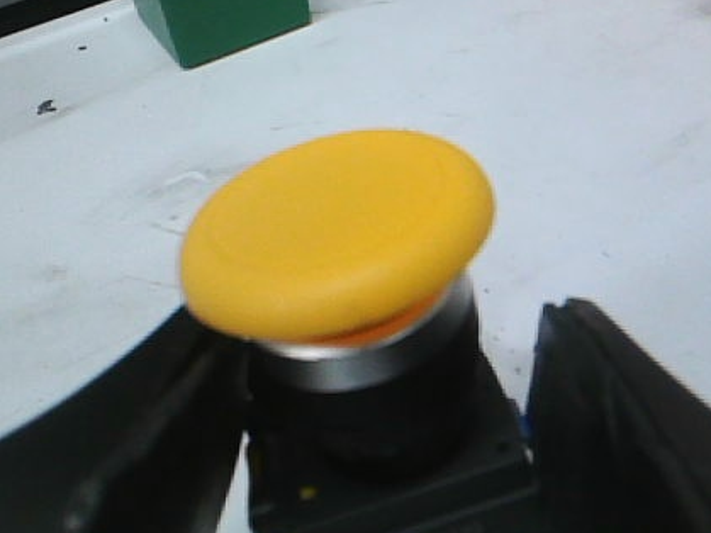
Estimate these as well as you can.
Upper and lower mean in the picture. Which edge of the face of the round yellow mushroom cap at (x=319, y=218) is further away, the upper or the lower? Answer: upper
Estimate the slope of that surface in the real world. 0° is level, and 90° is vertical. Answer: 7°
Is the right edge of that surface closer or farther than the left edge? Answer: closer
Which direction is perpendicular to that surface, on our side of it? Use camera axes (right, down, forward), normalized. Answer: x=-0.15, y=-0.77, z=-0.62
